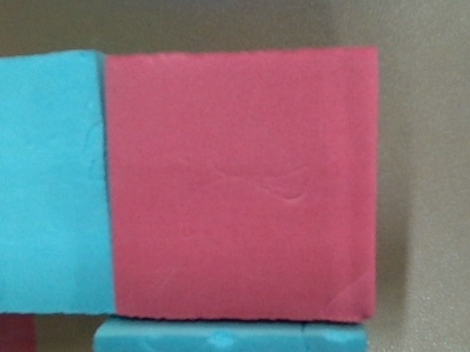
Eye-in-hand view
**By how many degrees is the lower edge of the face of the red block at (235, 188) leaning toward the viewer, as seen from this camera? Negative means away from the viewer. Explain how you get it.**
Normal (right, down, forward): x=-0.19, y=0.04, z=-0.98
Result: -4

